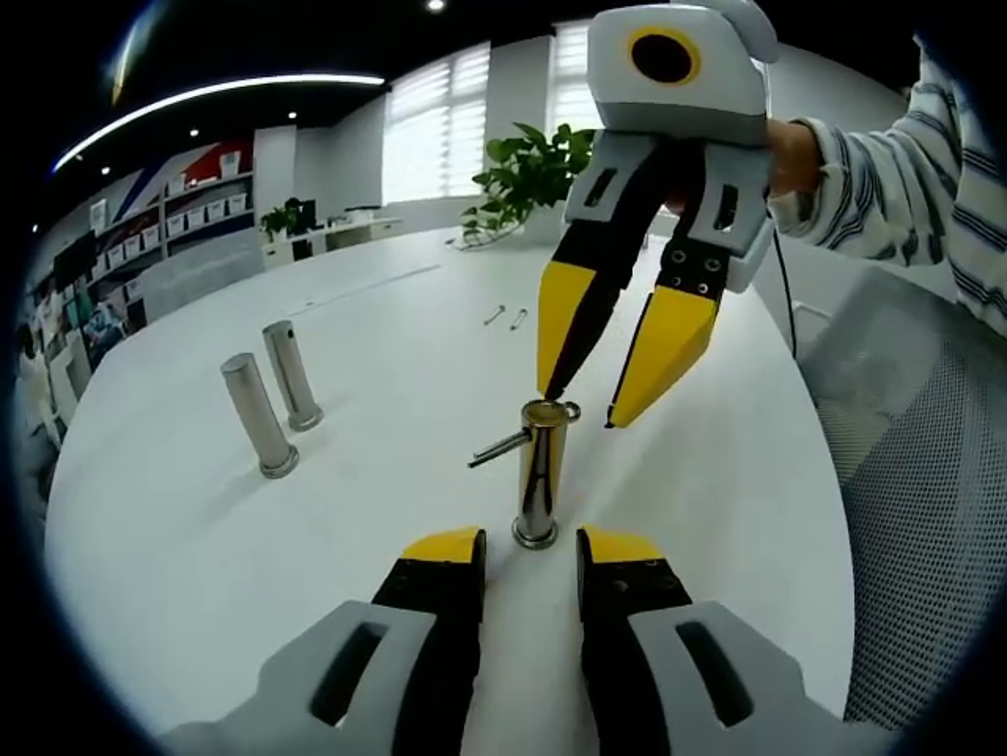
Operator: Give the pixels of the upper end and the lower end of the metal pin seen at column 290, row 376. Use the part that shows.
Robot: column 276, row 323 and column 308, row 428
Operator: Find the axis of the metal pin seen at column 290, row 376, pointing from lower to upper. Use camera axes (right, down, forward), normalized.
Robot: x=0.00, y=-0.87, z=-0.49
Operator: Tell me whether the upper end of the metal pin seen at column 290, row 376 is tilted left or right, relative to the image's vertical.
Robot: Left.
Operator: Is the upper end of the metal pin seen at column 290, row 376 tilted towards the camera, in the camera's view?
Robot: Yes.
